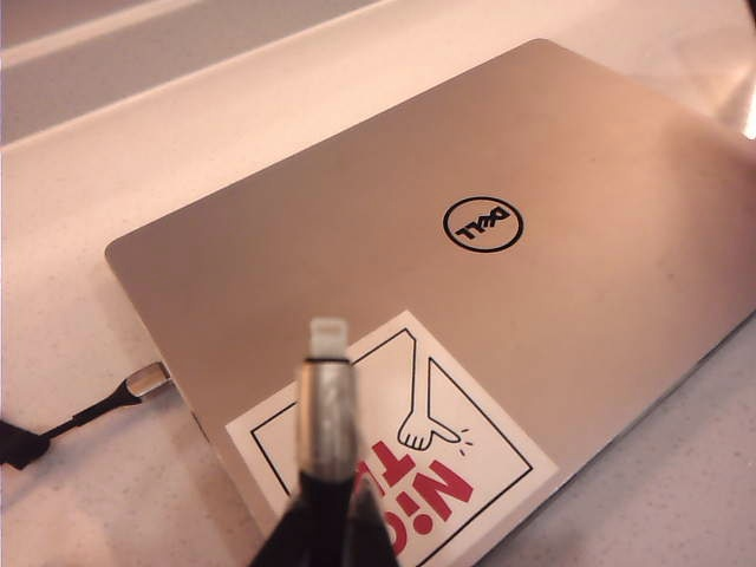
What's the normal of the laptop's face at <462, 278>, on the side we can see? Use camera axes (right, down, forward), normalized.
[-0.06, -0.63, -0.78]
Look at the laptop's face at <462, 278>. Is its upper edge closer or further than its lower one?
further
